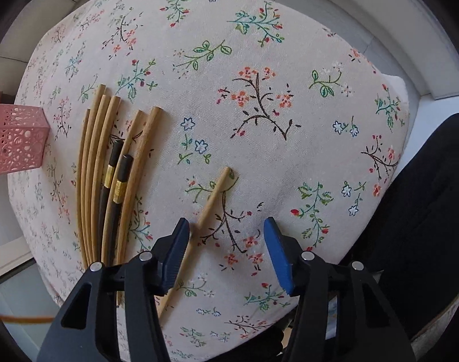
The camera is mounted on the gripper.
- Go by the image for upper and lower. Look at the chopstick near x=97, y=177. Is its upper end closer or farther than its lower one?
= Closer.
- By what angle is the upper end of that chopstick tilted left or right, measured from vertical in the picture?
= 7° right.
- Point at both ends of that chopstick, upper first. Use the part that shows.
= x=116, y=96 and x=96, y=260
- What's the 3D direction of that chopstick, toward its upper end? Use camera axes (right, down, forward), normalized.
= x=0.33, y=-0.92, z=-0.19
